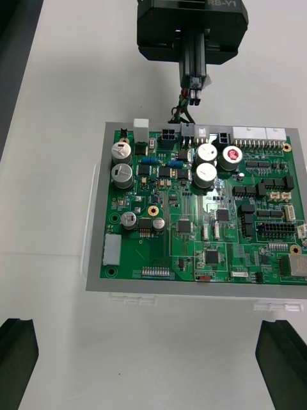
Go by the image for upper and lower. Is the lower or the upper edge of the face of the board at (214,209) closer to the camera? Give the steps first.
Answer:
Normal (right, down, forward): [0.00, -0.34, -0.94]
Result: the lower edge
